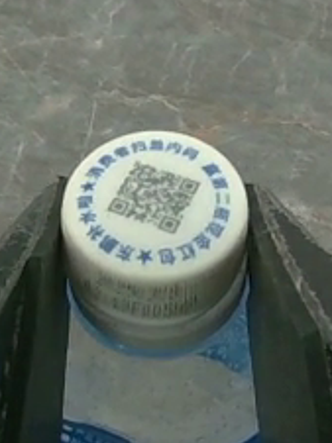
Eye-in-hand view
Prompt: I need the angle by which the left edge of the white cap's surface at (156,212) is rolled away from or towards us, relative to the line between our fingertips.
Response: 2 deg towards.

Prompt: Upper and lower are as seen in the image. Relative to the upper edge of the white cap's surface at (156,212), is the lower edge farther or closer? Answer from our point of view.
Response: Closer.

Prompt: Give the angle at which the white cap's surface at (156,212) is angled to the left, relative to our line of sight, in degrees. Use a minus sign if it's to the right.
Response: -1

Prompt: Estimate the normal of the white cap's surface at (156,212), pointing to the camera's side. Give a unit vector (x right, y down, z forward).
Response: (0.03, -0.54, -0.84)

